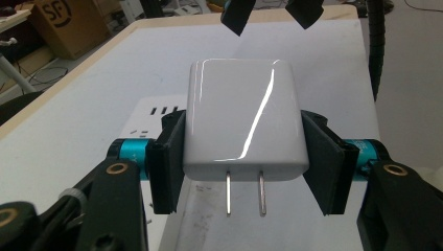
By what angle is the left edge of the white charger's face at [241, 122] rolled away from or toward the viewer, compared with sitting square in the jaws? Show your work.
Normal (right, down, forward): x=0.01, y=-0.44, z=-0.90
Line between the fingertips: x=1.00, y=0.00, z=0.00
Result: Toward the viewer by 1 deg
